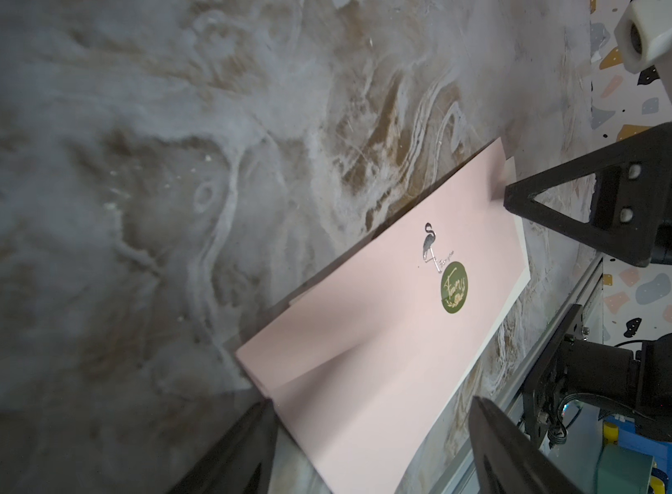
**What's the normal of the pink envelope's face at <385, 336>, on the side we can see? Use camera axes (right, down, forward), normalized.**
x=0.56, y=0.01, z=-0.83

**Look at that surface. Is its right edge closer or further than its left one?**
Further.

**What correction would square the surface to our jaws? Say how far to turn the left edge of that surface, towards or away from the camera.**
Turn it 42 degrees away from the camera.

